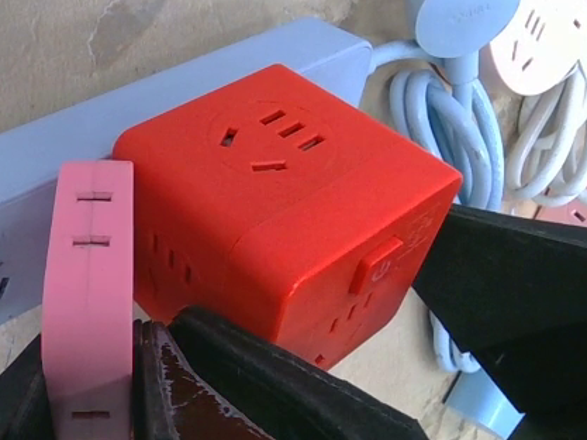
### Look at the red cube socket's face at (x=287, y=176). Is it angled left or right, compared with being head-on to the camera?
Right.

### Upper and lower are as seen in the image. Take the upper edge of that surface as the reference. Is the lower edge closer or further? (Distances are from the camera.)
Closer.

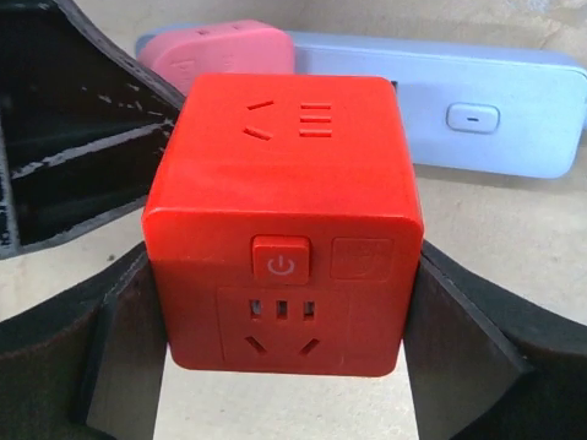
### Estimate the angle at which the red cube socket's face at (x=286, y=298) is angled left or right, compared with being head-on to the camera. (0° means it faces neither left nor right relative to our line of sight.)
Left by 4 degrees.

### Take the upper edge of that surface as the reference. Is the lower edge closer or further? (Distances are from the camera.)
Further.

